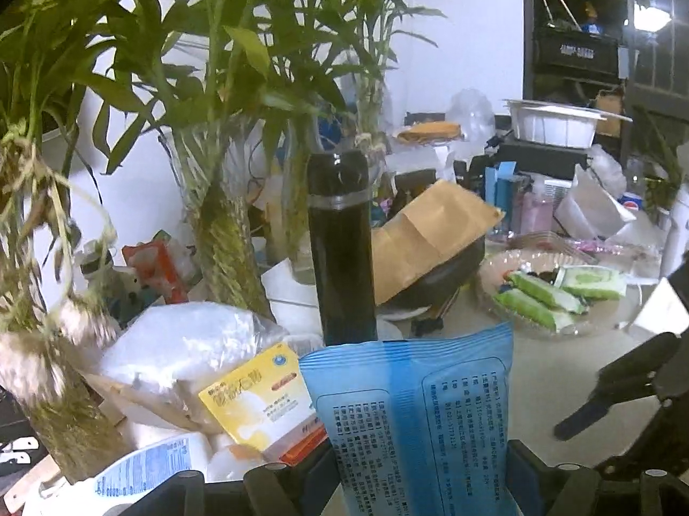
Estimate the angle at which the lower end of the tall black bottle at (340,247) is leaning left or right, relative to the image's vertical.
4° right
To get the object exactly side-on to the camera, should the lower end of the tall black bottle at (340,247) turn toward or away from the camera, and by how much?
turn it 21° toward the camera
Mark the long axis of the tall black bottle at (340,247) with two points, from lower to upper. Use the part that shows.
(349,343) and (335,152)
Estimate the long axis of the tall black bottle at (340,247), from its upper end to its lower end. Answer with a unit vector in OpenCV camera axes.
[0.08, 0.93, 0.36]
